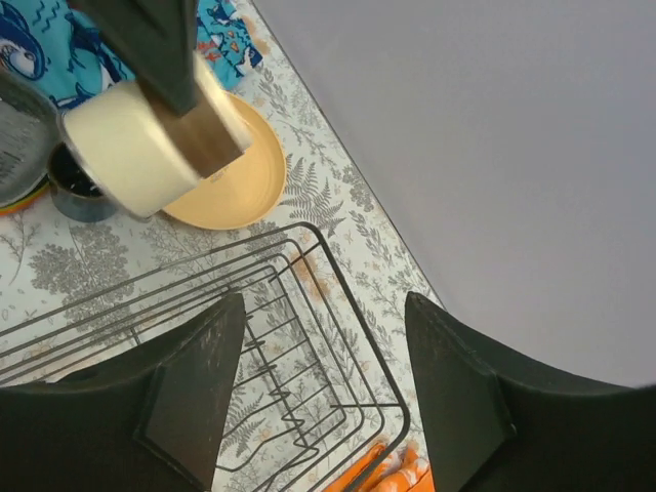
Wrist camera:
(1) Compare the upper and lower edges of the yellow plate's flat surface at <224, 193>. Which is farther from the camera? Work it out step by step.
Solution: Normal (right, down, forward): (0.49, -0.31, -0.81)
Result: the upper edge
